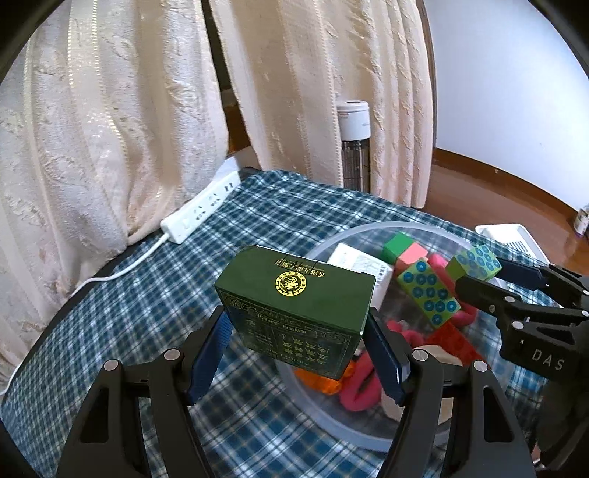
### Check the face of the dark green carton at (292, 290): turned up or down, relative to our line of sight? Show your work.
Normal (right, down, forward): [-0.05, -0.70, -0.71]
Result: Up.

